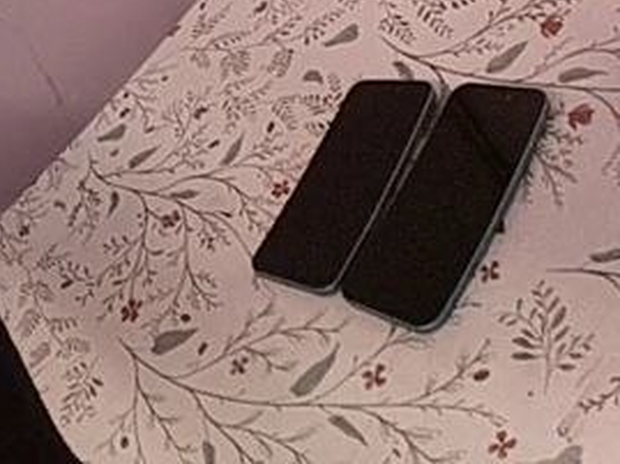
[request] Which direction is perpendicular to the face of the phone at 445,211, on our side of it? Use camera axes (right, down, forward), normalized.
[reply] [-0.46, -0.52, -0.72]
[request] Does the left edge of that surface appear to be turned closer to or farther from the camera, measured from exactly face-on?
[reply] farther
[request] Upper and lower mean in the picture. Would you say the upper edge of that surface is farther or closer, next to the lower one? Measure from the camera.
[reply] farther
